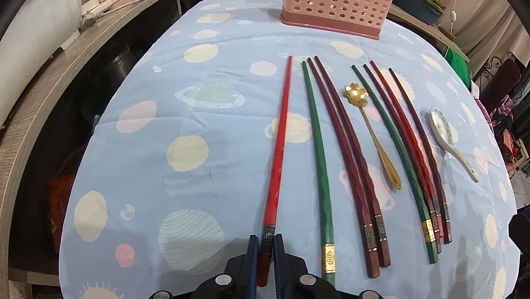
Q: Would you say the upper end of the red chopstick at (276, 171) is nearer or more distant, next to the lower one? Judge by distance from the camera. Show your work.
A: Ends: upper (290, 55); lower (260, 286)
Axis, lower to upper (right, down, forward): (0.14, -0.83, 0.54)
Result: more distant
